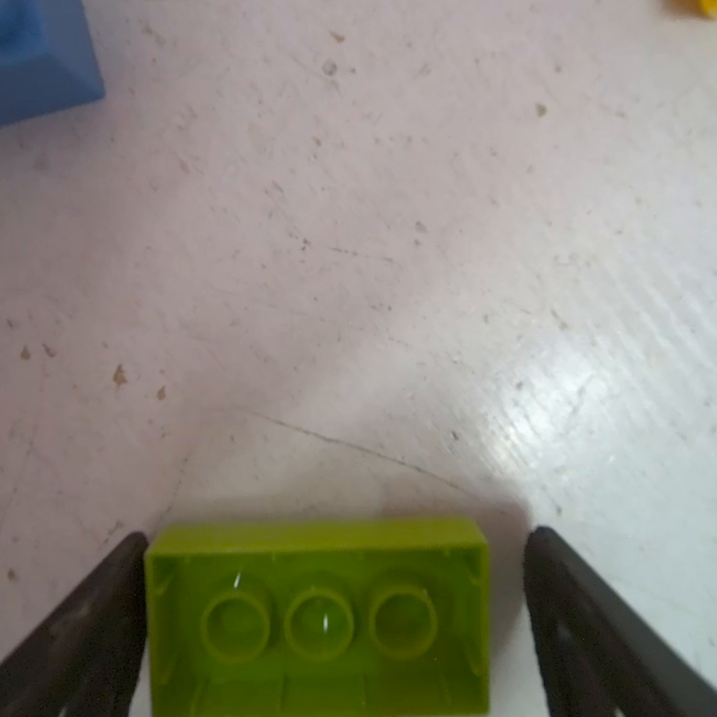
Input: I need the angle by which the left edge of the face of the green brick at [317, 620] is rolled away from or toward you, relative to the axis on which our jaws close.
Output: toward me by 1 degree
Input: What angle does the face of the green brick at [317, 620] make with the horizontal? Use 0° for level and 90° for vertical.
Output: 2 degrees
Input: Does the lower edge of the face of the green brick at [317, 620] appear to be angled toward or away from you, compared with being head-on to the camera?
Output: away from me
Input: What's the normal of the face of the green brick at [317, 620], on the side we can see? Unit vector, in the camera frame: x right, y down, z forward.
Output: x=0.08, y=0.17, z=-0.98
